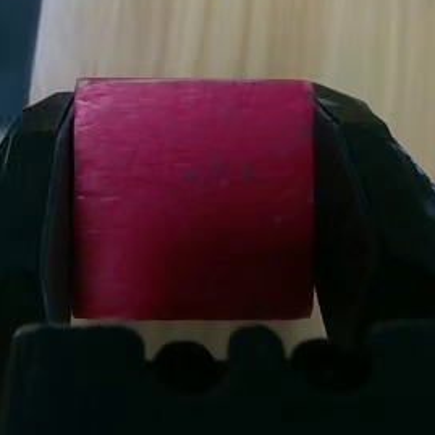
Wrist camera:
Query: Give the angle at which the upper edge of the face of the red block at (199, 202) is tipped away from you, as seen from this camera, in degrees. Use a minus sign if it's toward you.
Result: -8
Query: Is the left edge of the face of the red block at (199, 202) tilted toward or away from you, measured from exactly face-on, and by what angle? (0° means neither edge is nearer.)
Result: 6° toward me
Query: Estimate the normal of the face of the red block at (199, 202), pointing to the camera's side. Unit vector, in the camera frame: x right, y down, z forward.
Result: x=0.14, y=0.16, z=-0.98
